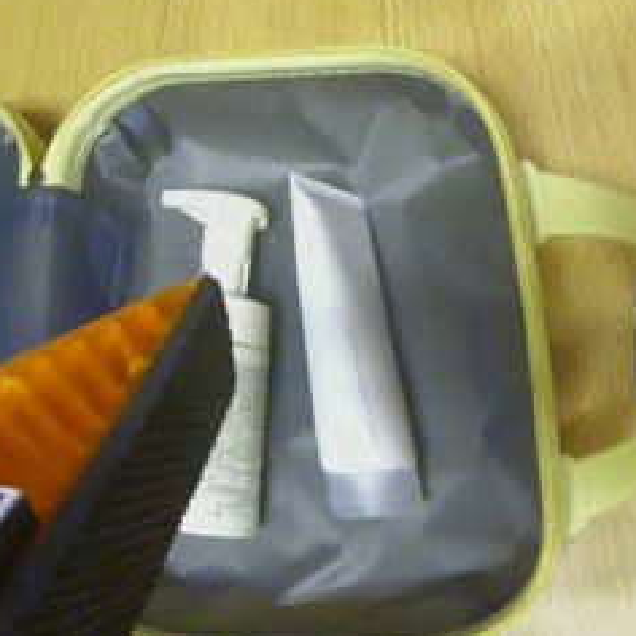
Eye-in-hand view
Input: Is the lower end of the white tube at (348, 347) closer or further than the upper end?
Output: closer
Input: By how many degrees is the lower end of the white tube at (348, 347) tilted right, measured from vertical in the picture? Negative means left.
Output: 10
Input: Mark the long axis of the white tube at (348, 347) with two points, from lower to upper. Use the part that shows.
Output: (381, 516) and (320, 173)
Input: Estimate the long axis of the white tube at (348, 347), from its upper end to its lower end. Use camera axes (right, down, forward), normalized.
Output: (0.11, 0.95, -0.29)
